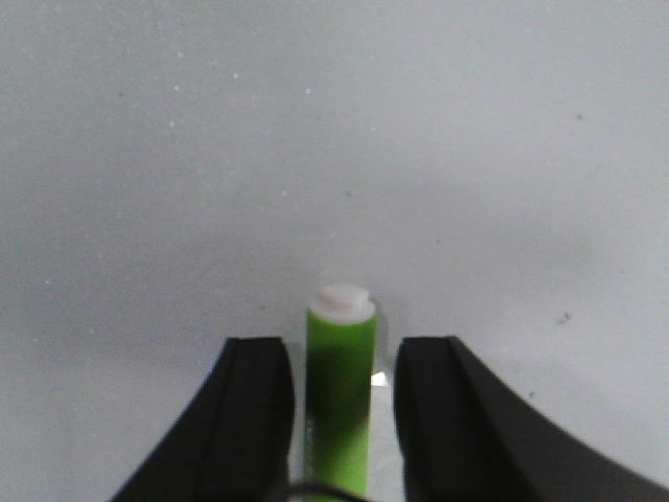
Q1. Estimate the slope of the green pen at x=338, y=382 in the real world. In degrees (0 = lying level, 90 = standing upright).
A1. 5°.

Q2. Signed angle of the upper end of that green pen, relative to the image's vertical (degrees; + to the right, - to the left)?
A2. 1

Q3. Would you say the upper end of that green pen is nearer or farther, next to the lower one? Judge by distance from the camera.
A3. Nearer.

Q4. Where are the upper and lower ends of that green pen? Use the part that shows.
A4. x=340, y=284 and x=336, y=493

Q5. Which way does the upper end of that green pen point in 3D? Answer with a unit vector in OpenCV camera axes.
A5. x=0.02, y=-0.95, z=-0.31

